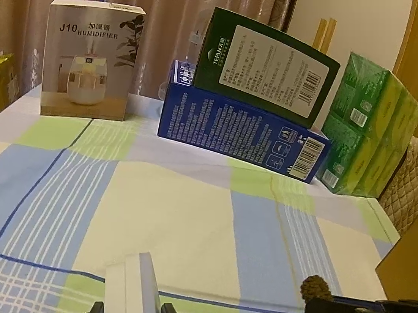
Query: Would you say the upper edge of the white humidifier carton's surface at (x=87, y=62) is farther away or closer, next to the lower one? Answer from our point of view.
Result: closer
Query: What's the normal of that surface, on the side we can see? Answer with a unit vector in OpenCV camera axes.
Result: x=0.31, y=0.52, z=-0.79
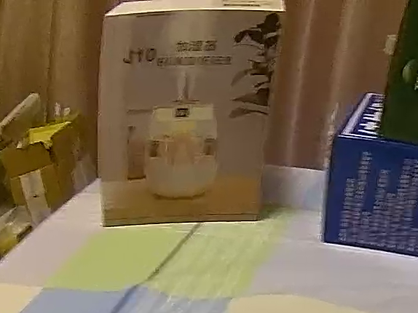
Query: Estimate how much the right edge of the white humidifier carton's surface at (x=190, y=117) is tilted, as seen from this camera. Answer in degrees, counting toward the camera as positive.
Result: 6
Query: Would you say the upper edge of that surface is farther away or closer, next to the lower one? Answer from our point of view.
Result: closer
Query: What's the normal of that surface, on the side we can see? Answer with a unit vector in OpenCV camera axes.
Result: x=-0.07, y=0.28, z=-0.96
